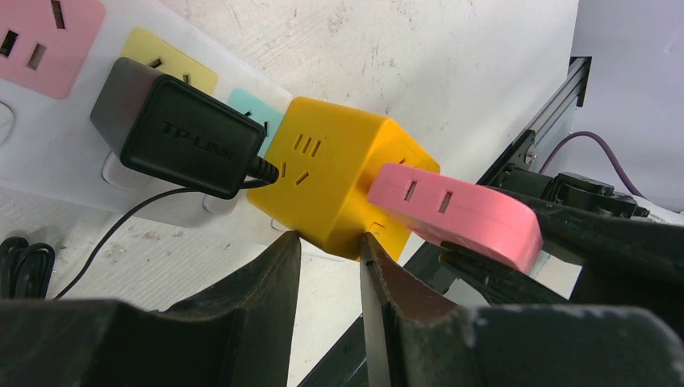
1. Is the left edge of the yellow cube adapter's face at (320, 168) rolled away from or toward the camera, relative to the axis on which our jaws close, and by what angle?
34° away.
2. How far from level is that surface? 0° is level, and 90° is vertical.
87°.
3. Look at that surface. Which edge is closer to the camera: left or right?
Right.
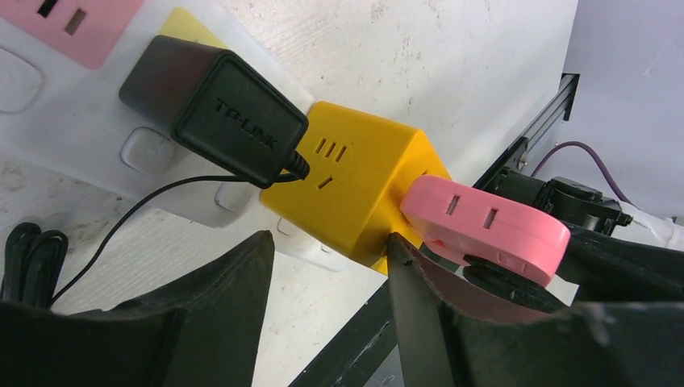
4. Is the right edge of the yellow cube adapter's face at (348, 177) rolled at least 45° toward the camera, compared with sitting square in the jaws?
No.
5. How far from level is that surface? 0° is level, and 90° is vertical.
86°.
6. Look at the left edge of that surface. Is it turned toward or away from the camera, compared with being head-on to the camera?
Away.
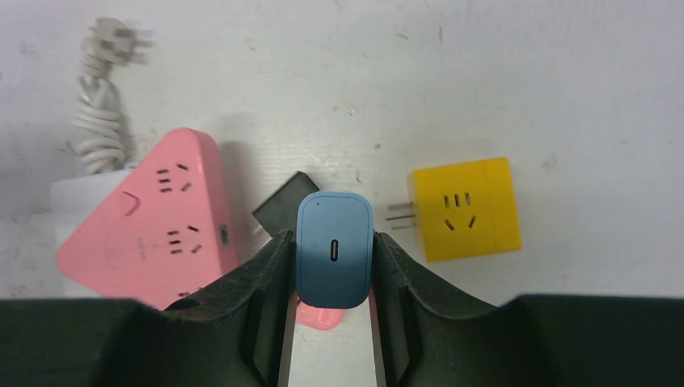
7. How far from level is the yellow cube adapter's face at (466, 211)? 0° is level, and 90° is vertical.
0°.
